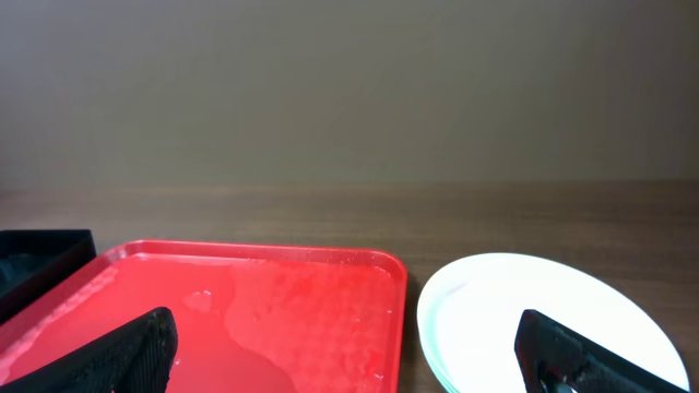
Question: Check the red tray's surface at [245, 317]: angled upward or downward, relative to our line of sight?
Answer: up

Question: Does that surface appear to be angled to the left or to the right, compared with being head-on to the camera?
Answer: left

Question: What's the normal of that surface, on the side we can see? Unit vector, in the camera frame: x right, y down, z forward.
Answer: x=-0.10, y=-0.89, z=-0.44

